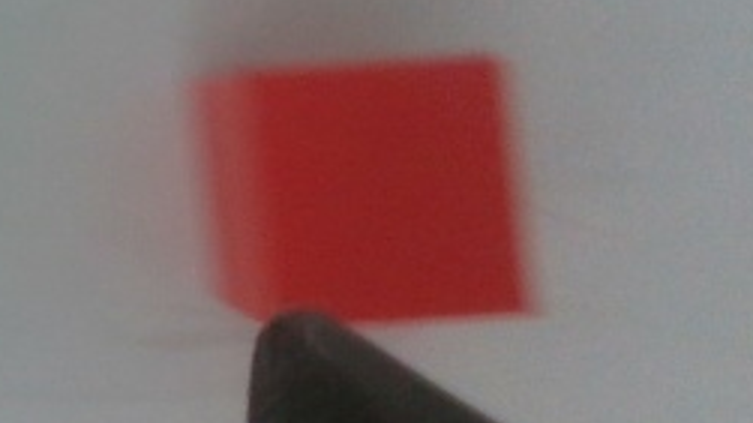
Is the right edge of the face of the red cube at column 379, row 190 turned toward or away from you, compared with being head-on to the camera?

Away.

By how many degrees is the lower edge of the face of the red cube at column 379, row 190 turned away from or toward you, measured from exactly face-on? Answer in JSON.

{"direction": "none", "degrees": 0}

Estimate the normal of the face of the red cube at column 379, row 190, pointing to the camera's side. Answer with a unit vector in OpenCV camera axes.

(0.24, 0.01, -0.97)

